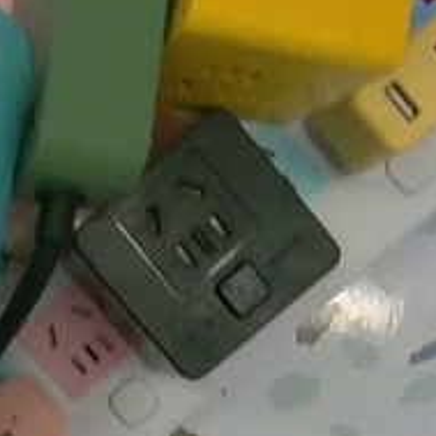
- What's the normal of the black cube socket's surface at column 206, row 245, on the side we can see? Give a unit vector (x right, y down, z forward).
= [0.22, -0.12, -0.97]
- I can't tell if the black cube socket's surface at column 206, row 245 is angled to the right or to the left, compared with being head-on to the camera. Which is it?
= To the right
